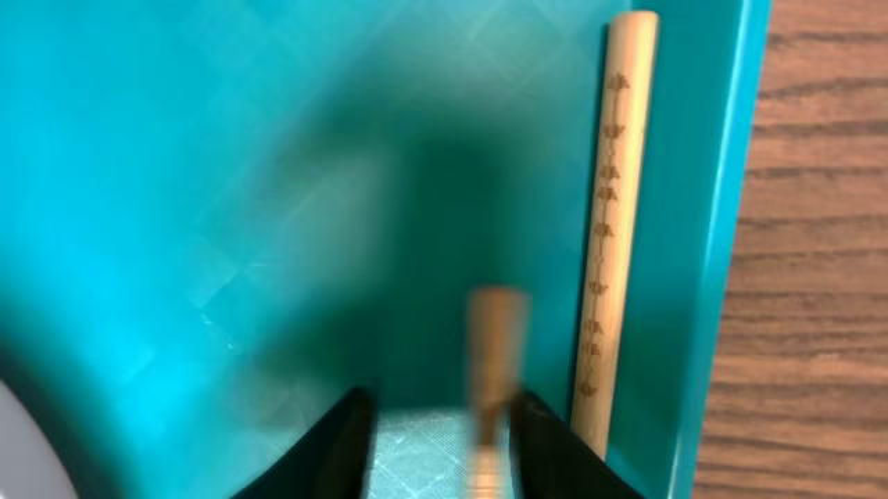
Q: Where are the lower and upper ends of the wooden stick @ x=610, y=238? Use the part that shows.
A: x=587, y=454 and x=633, y=11
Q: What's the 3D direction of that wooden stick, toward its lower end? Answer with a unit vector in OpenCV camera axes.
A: (-0.03, 0.98, 0.20)
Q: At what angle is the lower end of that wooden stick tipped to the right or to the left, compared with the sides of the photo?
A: 6° left
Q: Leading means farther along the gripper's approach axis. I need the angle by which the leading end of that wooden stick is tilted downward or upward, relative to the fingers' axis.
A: 75° up
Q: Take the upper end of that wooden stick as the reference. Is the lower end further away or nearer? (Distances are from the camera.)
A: Further away
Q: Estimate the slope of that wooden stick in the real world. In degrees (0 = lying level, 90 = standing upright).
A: 0°
